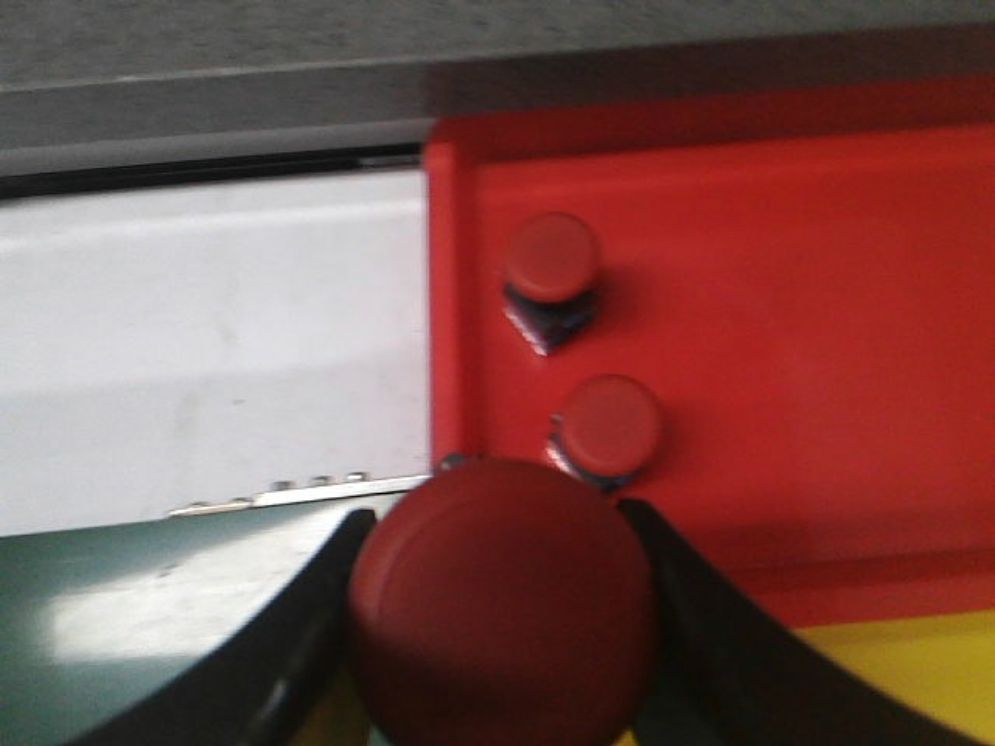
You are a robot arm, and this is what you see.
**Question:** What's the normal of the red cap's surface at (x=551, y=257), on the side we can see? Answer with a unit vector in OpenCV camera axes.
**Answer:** [-0.01, -0.19, -0.98]

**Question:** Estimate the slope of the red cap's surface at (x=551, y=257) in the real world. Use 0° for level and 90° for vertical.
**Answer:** 6°

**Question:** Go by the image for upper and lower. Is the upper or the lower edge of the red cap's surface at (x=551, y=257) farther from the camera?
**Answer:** the upper edge

